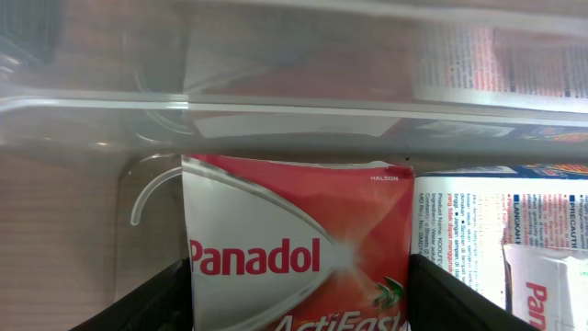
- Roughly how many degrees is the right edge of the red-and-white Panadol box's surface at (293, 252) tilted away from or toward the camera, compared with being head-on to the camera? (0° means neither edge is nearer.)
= 7 deg away from the camera
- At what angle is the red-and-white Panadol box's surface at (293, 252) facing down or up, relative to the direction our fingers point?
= 27 deg up
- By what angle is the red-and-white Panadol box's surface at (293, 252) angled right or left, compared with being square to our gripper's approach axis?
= 8 deg right
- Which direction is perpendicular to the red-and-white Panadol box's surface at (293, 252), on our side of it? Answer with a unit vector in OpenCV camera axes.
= x=0.12, y=-0.02, z=-0.99
